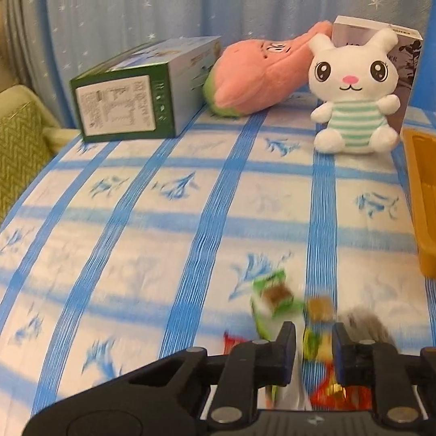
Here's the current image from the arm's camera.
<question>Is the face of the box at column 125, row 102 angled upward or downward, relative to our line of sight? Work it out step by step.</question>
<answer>Normal (right, down, forward): (-0.24, 0.64, -0.73)
Result: down</answer>
